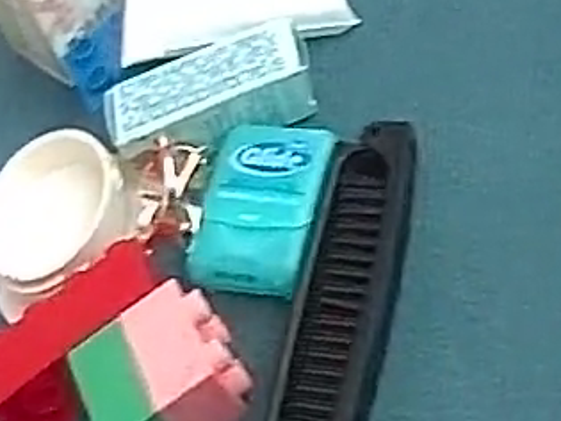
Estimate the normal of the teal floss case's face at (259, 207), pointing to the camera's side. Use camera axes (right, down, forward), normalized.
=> [-0.29, -0.47, -0.84]
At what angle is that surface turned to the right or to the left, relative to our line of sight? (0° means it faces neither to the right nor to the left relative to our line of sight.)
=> 20° left
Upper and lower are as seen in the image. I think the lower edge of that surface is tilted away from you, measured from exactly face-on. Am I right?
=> no
